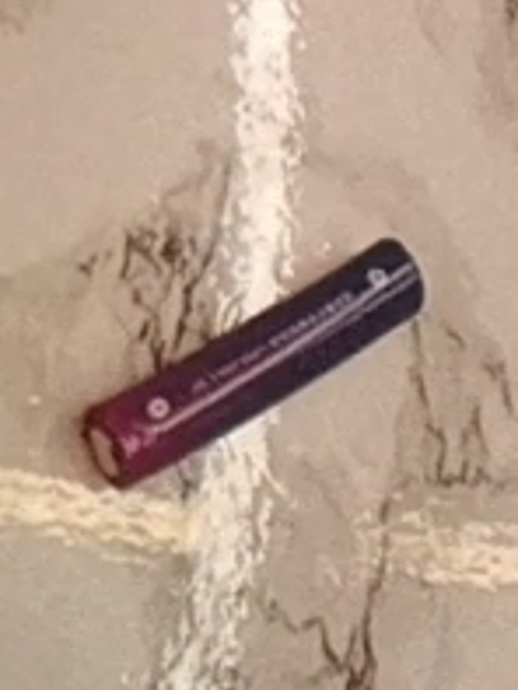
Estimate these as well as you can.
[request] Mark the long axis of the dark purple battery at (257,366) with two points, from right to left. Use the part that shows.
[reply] (417,267) and (92,455)
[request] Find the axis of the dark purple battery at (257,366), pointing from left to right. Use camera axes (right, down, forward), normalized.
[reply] [0.81, -0.42, 0.42]
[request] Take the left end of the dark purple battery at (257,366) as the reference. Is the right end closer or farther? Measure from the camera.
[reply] farther
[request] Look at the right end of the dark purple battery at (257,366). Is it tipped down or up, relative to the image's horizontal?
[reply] up
